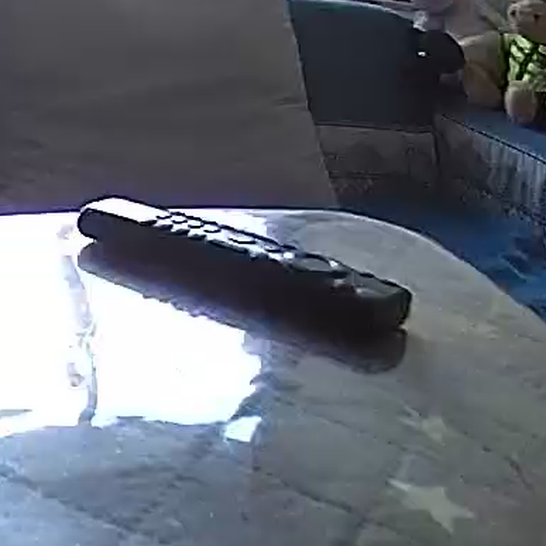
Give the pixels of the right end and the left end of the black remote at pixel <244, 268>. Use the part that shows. <406, 324> and <77, 221>
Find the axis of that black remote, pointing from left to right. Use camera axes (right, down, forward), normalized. (0.87, 0.23, -0.44)
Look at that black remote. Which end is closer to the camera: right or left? The right end
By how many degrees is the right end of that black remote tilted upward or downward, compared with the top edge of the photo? Downward by 17°
